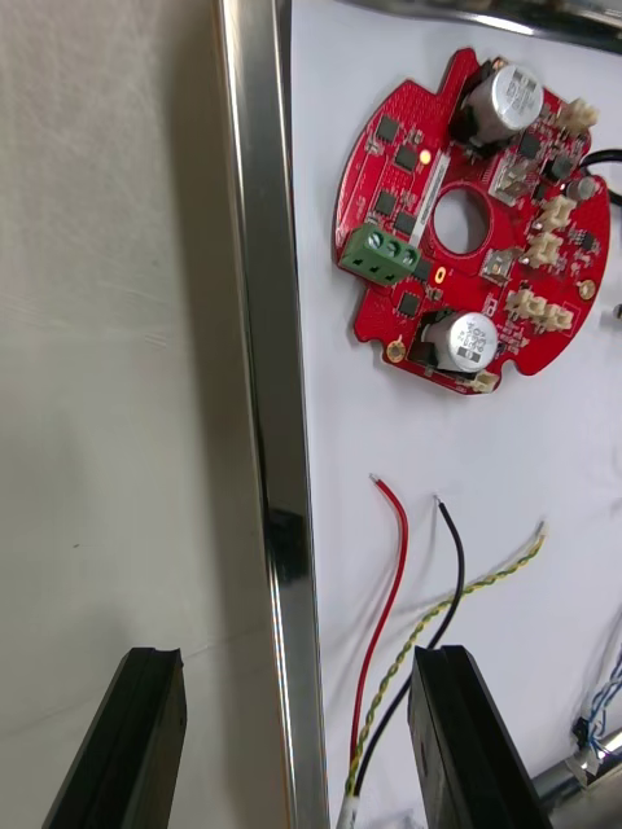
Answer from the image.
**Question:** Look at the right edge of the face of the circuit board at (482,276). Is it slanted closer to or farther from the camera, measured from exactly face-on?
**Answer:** farther from the camera

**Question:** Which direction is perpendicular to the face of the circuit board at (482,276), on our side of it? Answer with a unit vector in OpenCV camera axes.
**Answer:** (0.32, 0.16, -0.93)

